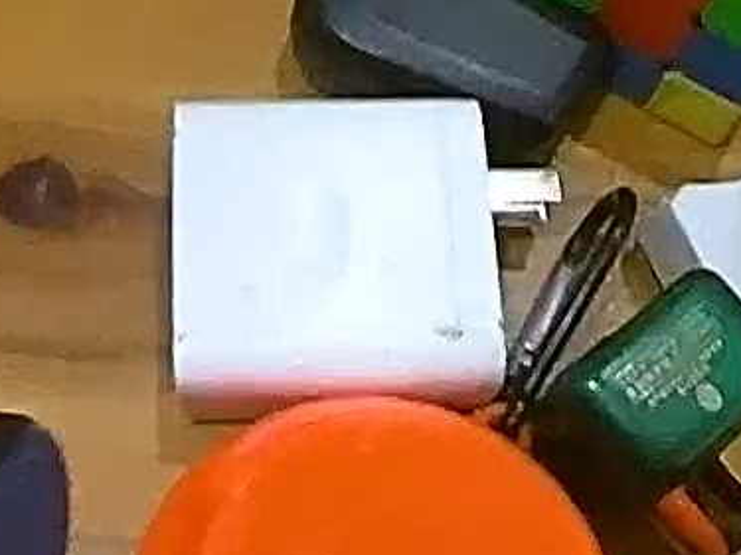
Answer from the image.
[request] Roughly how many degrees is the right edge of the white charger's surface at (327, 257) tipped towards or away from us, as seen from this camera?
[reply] Away from us by 4 deg
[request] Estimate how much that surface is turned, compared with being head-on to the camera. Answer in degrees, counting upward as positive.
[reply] 19
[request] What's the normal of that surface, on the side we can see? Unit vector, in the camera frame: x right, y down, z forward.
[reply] [0.09, -0.31, -0.95]
